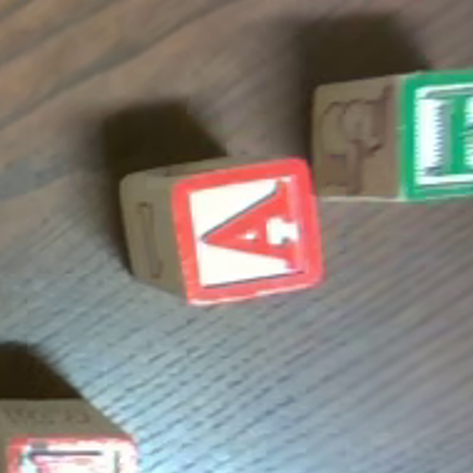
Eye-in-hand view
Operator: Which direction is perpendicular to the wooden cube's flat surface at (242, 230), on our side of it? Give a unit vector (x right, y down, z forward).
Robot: x=0.45, y=0.11, z=-0.89
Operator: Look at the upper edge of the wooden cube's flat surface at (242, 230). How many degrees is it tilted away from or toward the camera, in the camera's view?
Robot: 7° toward
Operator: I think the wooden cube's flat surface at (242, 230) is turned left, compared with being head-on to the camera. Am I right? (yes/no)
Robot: no
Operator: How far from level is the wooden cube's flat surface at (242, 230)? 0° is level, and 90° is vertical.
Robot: 1°
